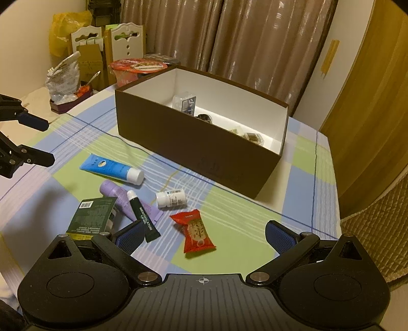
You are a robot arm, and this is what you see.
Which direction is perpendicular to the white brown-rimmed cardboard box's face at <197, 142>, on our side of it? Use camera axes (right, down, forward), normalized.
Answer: x=-0.42, y=0.59, z=-0.69
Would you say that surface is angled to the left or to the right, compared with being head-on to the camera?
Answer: Left.
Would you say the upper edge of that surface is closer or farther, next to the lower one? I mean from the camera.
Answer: Closer.
